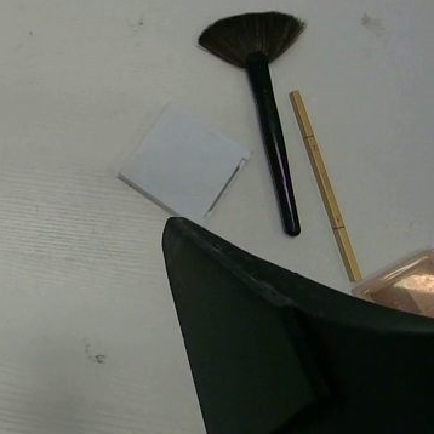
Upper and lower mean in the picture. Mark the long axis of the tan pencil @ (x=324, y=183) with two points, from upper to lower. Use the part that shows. (x=293, y=91) and (x=356, y=281)
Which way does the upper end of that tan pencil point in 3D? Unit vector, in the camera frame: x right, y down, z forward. x=-0.23, y=-0.97, z=0.09
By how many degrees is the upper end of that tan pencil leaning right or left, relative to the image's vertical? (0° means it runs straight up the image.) left by 18 deg
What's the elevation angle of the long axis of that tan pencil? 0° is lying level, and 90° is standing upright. 0 deg
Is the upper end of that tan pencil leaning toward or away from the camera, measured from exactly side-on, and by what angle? away by 6 deg
